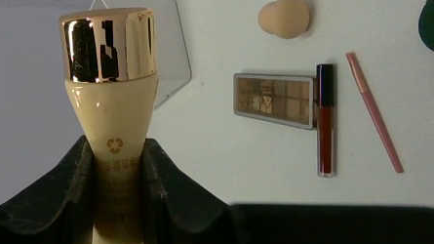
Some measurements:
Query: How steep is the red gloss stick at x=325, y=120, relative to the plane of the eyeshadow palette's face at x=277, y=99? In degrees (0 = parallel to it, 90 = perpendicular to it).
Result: 1°
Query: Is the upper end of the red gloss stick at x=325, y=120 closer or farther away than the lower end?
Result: closer
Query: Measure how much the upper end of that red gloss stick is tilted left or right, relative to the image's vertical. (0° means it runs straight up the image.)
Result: 0°
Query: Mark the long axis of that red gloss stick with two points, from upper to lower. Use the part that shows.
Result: x=325, y=64 and x=325, y=176
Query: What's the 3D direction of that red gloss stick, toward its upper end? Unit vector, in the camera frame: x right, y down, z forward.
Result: x=-0.01, y=-0.99, z=-0.17
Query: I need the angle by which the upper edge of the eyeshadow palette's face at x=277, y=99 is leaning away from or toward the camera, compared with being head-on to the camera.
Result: 8° toward
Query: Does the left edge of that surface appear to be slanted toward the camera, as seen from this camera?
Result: no
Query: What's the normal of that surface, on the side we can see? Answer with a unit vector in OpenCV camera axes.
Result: x=-0.84, y=0.11, z=-0.53
